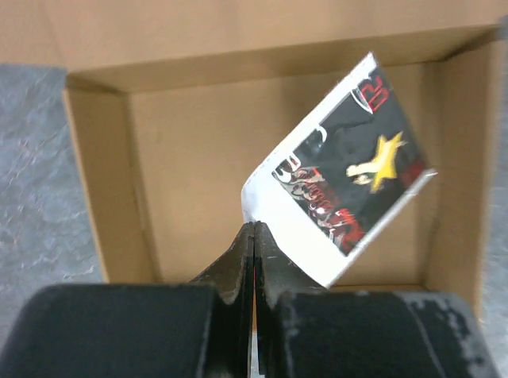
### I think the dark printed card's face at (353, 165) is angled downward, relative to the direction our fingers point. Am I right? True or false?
False

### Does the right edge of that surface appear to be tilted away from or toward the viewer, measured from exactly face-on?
Away from the viewer

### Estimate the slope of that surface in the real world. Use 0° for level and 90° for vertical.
25°

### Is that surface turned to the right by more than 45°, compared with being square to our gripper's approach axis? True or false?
False

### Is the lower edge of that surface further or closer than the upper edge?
Further

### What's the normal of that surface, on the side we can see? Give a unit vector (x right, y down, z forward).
(0.30, 0.25, -0.92)

